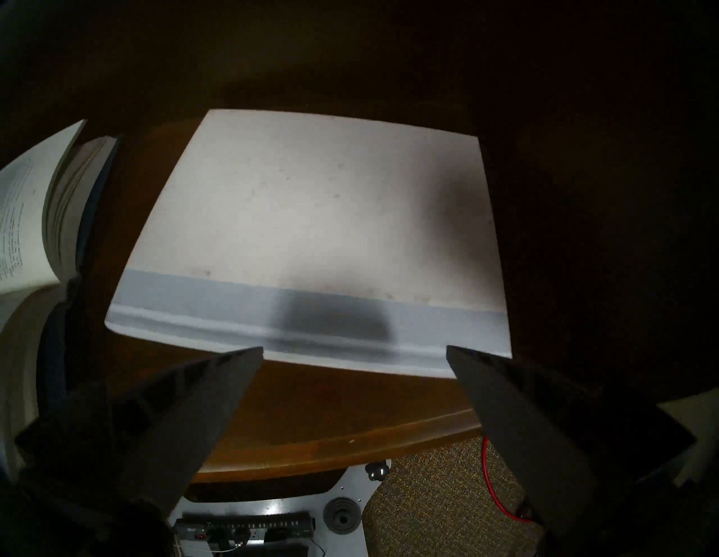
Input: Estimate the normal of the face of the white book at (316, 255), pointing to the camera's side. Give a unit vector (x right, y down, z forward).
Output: x=0.08, y=-0.40, z=-0.91
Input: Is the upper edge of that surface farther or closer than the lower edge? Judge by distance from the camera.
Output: farther
